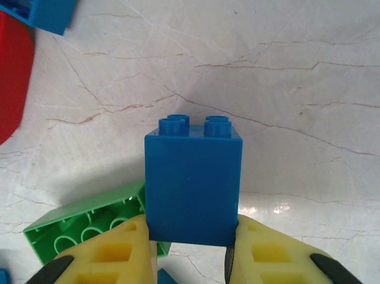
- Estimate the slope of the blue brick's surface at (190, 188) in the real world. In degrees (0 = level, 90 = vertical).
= 4 degrees
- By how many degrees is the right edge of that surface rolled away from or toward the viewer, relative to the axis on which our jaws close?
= toward by 4 degrees
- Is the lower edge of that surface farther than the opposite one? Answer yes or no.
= yes
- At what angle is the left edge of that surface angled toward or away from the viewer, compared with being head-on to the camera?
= away by 5 degrees
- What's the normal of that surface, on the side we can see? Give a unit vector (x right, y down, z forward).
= [-0.08, 0.20, -0.98]
